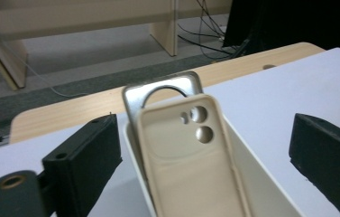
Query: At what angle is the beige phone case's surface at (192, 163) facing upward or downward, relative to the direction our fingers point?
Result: Upward by 30°.
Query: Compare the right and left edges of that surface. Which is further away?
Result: The right edge.
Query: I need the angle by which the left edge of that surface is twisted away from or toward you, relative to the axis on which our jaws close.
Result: Toward me by 14°.
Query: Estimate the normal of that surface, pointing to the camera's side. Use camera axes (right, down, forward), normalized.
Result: x=0.15, y=-0.22, z=-0.97
